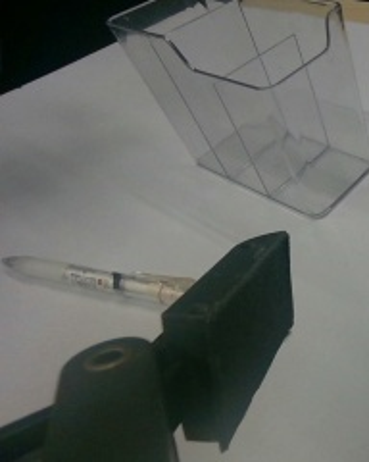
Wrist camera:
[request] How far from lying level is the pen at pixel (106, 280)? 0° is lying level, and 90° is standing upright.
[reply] 0°.
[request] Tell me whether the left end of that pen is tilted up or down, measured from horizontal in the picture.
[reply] Up.
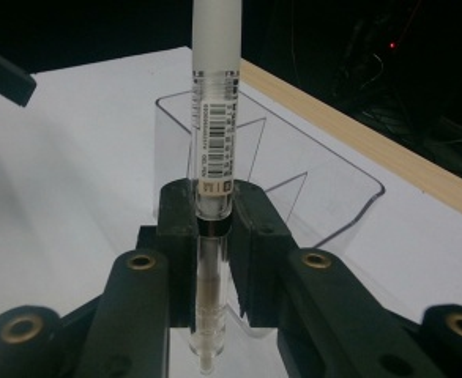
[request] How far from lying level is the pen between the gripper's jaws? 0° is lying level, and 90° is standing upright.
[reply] 70°.
